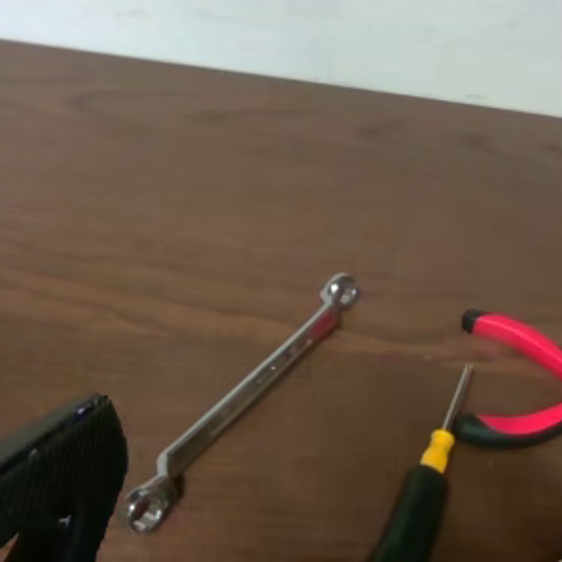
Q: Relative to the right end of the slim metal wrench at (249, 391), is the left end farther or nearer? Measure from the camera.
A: Nearer
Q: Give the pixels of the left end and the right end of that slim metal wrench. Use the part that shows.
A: (120, 516) and (359, 285)
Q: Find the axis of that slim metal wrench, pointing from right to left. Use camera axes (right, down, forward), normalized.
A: [-0.61, 0.50, -0.61]
